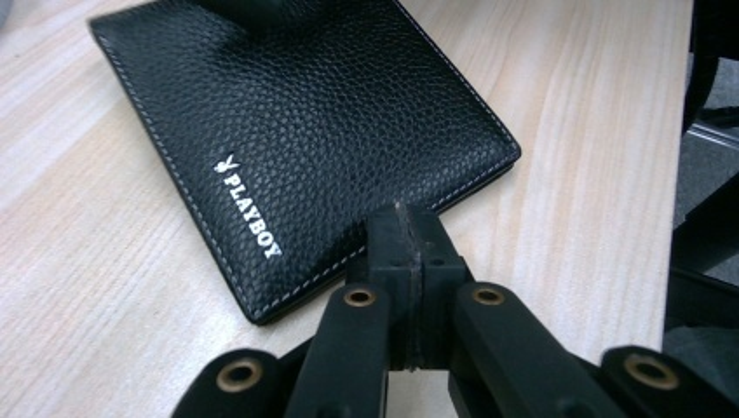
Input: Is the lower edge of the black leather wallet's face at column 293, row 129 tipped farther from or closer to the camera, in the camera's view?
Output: closer
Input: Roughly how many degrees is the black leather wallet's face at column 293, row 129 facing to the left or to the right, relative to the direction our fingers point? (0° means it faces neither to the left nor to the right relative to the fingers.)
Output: right by 4°
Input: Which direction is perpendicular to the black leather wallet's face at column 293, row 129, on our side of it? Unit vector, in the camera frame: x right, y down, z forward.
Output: (0.06, -0.41, -0.91)
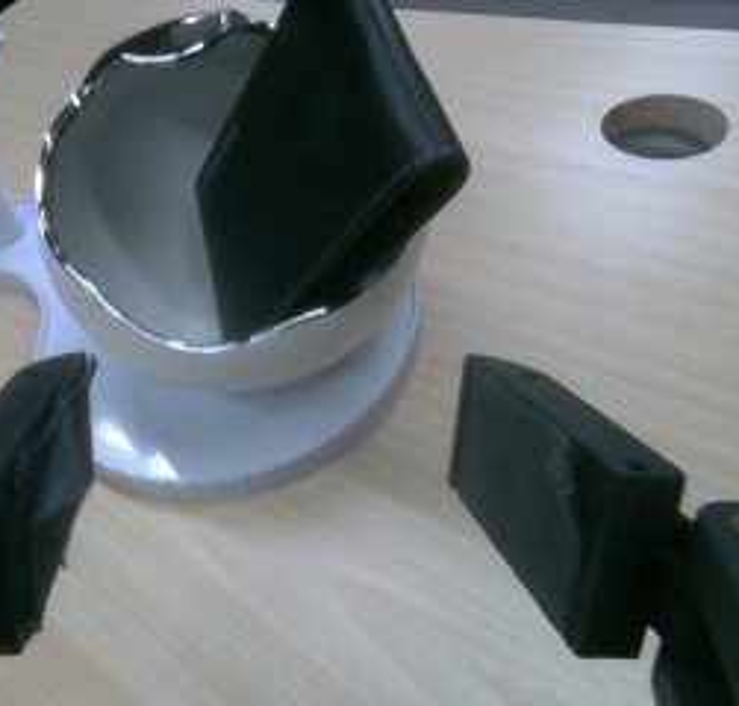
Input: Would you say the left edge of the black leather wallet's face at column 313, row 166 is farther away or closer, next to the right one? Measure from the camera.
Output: farther away
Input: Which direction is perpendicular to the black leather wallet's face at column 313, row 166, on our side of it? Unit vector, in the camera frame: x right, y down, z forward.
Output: (-0.75, 0.01, -0.66)
